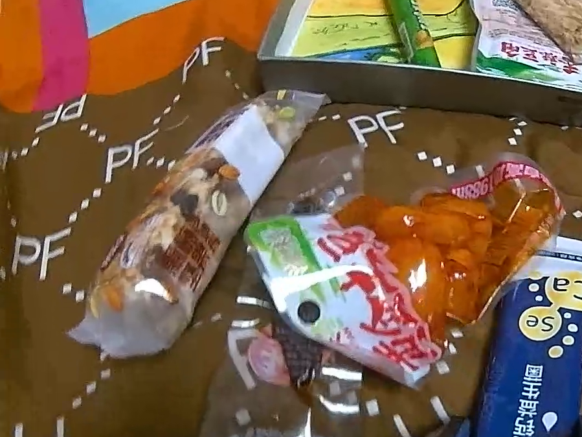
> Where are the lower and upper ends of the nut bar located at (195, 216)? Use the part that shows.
(113, 368) and (300, 78)
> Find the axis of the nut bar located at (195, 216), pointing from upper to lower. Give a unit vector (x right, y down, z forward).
(-0.38, 0.69, -0.62)
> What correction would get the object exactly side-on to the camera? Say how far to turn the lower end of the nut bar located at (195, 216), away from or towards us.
turn it away from us by 37 degrees
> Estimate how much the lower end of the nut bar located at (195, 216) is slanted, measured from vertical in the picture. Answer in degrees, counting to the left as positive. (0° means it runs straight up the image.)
33
